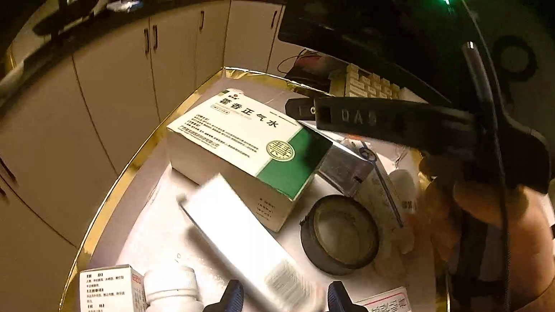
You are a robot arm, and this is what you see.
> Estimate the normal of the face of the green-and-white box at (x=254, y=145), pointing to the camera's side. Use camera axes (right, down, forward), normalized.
x=0.22, y=-0.67, z=-0.70
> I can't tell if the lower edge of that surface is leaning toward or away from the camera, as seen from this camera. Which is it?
Toward the camera.
